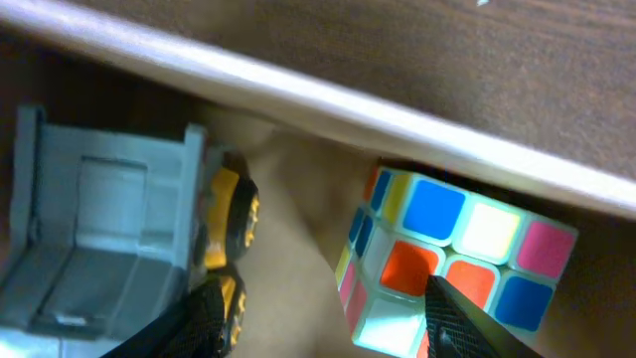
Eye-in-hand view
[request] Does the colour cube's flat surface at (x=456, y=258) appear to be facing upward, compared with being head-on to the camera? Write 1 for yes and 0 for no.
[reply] 0
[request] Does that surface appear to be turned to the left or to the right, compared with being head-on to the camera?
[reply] Right.
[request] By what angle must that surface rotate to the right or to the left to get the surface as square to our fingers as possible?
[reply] Turn it left by 5°.
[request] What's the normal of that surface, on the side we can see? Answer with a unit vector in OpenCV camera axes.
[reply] (0.09, 0.09, -0.99)
